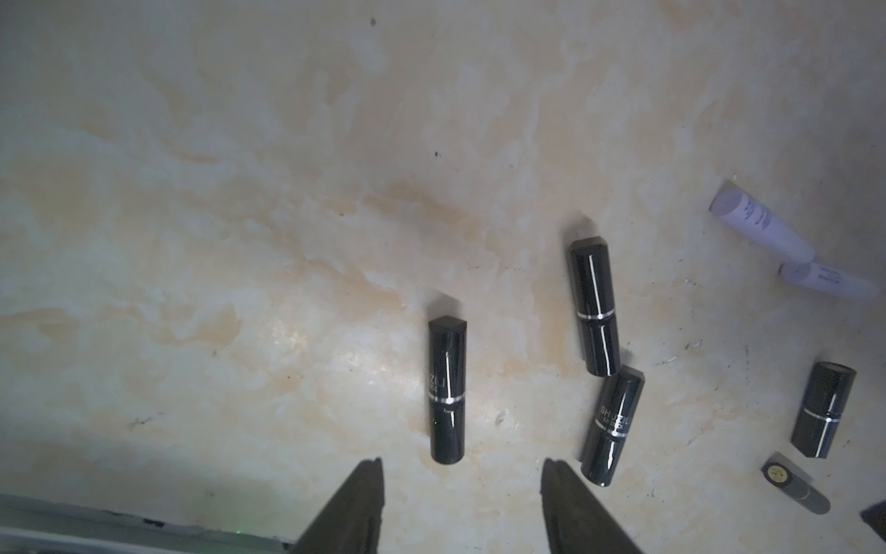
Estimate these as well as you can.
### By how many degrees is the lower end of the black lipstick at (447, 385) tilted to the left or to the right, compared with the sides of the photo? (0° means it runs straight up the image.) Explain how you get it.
Ends: lower (445, 464); upper (448, 316)
Result: 1° left

